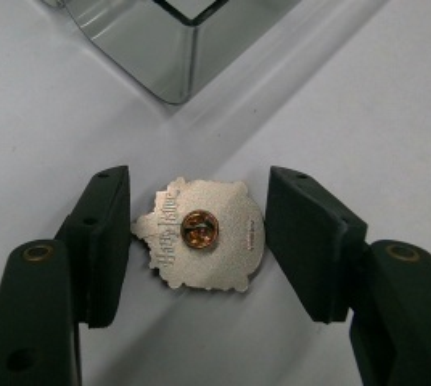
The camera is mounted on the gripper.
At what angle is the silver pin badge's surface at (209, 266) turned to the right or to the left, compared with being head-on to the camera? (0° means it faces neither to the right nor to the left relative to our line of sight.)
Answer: to the right by 5°
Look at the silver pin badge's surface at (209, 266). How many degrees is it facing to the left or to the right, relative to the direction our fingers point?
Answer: 0°
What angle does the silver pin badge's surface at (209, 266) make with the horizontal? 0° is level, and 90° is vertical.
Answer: 3°
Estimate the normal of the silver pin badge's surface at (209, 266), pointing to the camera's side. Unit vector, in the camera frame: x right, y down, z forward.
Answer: [0.10, -0.28, -0.95]
